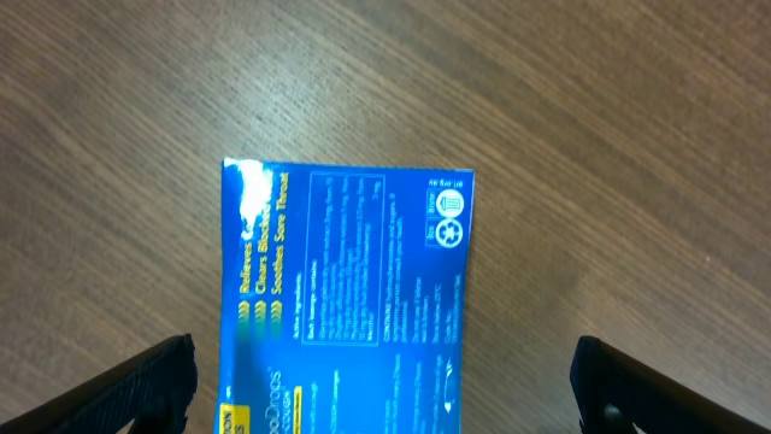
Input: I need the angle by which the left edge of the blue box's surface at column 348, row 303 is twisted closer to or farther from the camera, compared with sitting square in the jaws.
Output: 3° closer
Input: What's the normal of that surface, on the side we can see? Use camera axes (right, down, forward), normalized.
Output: (0.05, -0.02, -1.00)
